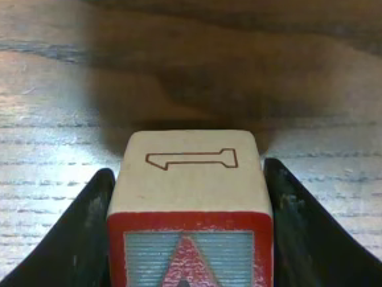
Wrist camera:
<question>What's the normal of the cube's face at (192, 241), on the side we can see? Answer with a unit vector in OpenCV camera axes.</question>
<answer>x=0.03, y=0.36, z=-0.93</answer>
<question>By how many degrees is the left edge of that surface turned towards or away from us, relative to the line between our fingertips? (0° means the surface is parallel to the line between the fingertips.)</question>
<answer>0°.</answer>
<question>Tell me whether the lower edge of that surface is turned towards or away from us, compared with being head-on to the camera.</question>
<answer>Away.</answer>
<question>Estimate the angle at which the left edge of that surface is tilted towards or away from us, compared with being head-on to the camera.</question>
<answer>Towards by 2°.</answer>
